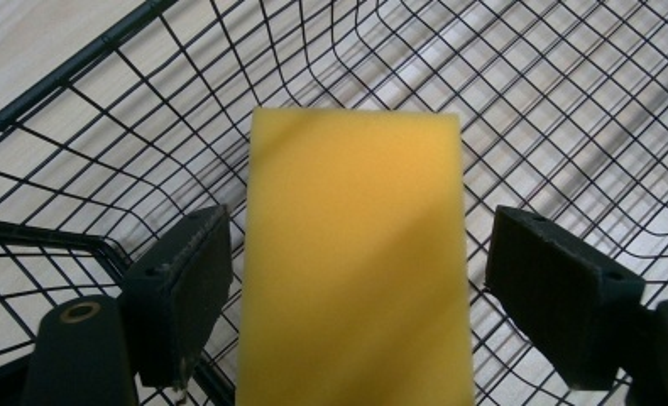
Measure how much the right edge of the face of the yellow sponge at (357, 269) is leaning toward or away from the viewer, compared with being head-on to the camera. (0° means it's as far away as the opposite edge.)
4° away.
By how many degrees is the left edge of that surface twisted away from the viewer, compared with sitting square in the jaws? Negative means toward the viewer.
1
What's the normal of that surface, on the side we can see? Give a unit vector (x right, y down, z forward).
(0.00, -0.21, -0.98)
